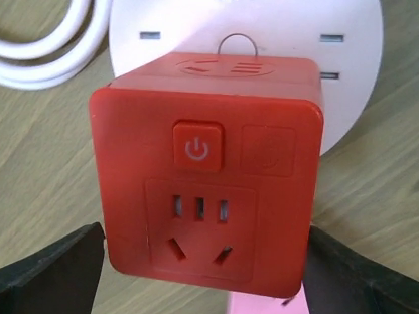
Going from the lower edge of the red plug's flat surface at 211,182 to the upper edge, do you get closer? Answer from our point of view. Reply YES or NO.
YES
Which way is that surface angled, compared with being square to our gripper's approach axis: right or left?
Left
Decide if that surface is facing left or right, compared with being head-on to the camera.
Left
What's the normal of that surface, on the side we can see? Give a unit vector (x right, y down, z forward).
x=-0.23, y=0.39, z=-0.89
